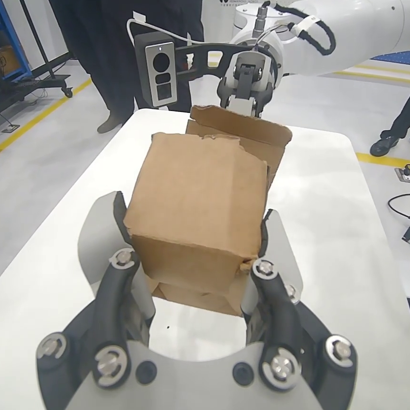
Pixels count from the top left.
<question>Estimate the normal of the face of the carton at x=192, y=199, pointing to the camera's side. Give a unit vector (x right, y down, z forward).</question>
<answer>x=0.02, y=-0.44, z=-0.90</answer>
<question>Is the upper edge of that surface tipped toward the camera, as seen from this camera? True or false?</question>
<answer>false</answer>
